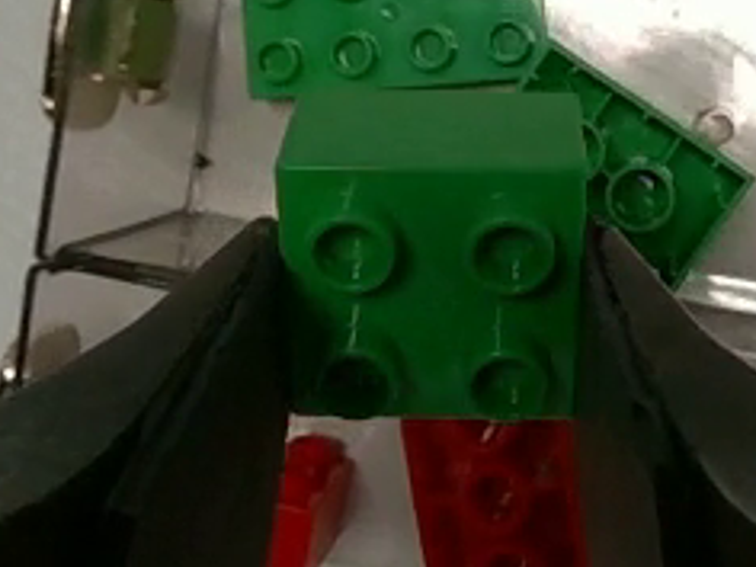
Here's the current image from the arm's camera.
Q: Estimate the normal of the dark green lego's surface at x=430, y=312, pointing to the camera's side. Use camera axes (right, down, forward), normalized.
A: x=-0.07, y=0.46, z=-0.89
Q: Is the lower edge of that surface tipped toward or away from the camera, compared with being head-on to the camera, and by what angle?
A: 29 degrees away from the camera
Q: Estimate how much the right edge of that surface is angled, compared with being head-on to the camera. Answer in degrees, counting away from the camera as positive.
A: -2
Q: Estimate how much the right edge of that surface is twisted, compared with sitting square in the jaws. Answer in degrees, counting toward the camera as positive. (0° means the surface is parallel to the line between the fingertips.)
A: -1
